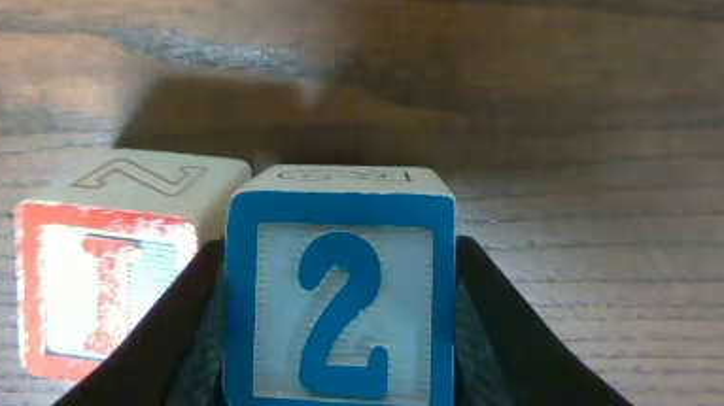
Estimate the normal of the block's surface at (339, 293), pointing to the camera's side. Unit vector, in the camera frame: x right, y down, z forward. [-0.03, 0.18, -0.98]
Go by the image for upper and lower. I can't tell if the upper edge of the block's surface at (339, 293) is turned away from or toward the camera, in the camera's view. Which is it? toward
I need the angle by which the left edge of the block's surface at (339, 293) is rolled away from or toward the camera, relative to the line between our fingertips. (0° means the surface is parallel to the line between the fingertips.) 4° away
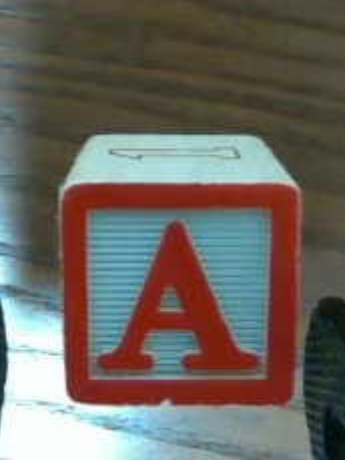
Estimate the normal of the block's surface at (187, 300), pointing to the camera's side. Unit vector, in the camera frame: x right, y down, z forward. [0.04, 0.28, -0.96]
